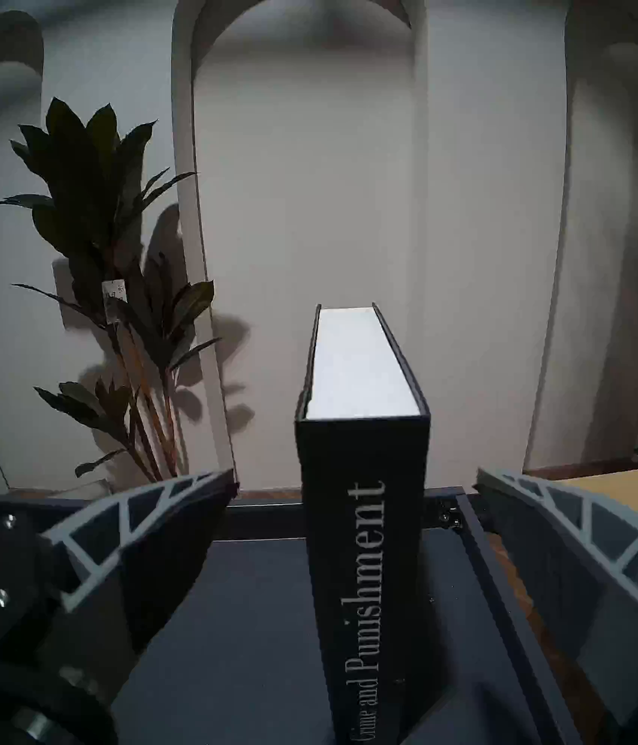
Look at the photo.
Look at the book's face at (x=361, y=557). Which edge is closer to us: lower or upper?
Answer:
the upper edge
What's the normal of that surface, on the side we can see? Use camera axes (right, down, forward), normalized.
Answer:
[-0.07, 0.38, -0.92]
